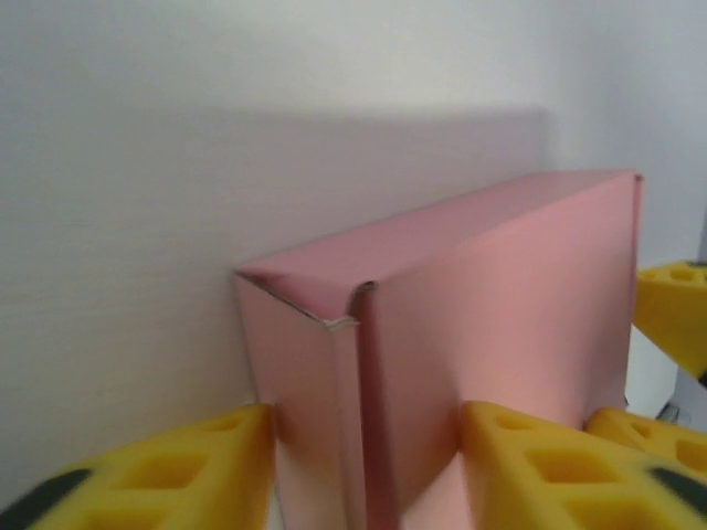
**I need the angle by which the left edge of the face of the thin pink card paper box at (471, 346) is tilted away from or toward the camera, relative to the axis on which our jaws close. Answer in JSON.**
{"direction": "toward", "degrees": 42}

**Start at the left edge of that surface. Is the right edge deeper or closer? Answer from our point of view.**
Deeper

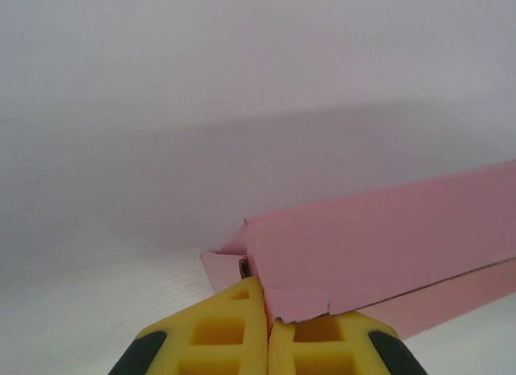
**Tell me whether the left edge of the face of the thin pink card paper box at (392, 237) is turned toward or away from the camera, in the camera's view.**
Toward

